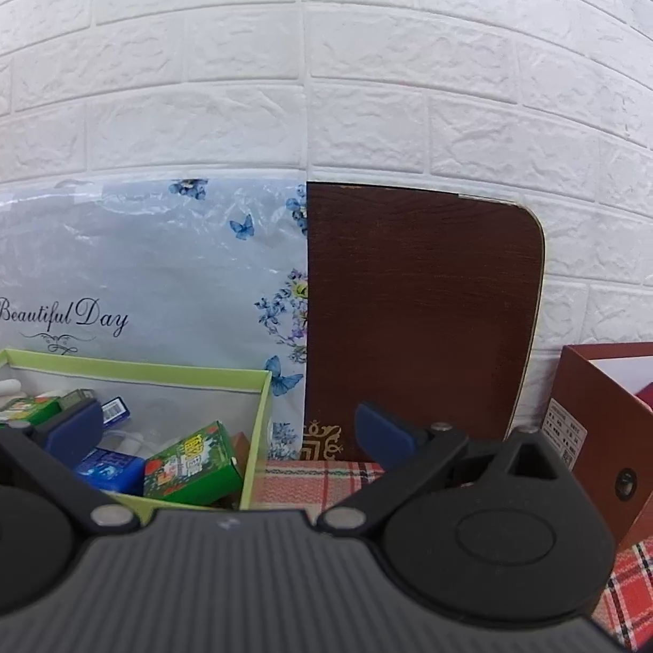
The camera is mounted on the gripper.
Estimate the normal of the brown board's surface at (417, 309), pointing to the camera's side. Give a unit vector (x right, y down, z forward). [0.03, 0.30, -0.95]
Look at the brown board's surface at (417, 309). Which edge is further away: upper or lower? lower
